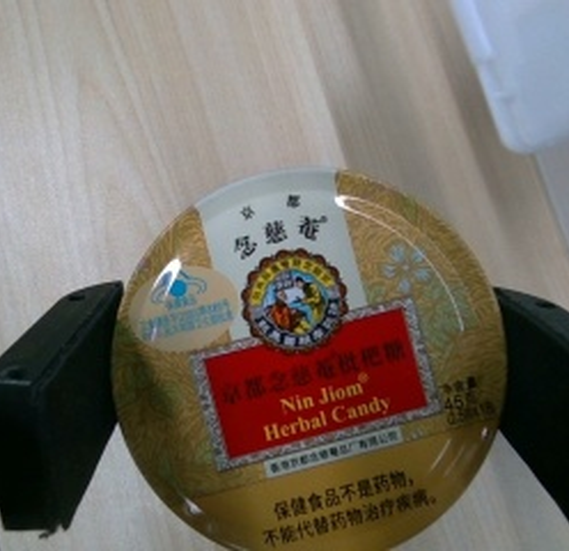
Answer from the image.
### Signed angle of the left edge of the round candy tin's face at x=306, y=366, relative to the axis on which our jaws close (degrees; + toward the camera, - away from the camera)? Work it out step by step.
Normal (right, down, forward): [0.08, -0.04, -1.00]
Line between the fingertips: [1.00, 0.01, 0.07]
Result: 0

